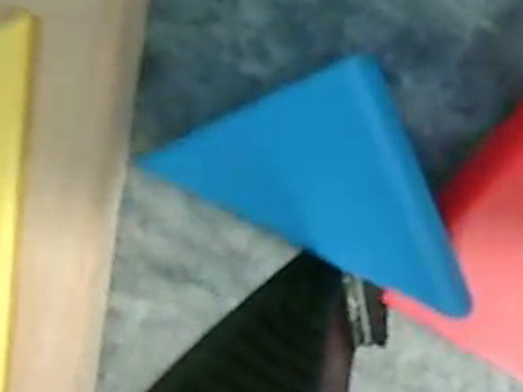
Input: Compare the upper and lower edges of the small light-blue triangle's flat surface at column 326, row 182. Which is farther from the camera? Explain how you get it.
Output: Normal (right, down, forward): (-0.41, 0.44, -0.80)
Result: lower
